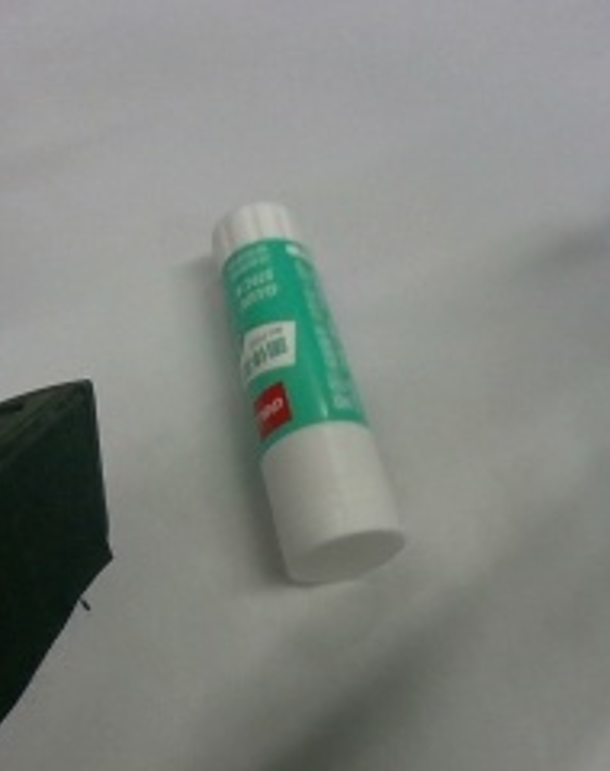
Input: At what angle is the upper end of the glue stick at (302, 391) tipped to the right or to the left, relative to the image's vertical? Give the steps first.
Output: Ends: upper (248, 205); lower (355, 576)
Result: to the left by 16°
